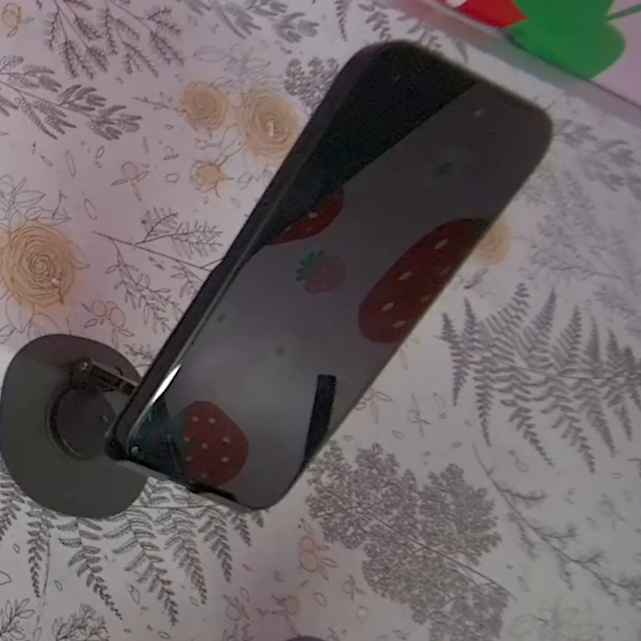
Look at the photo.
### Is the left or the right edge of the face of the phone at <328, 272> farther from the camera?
the right edge

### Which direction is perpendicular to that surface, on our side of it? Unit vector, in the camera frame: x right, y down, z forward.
[0.59, 0.30, -0.75]

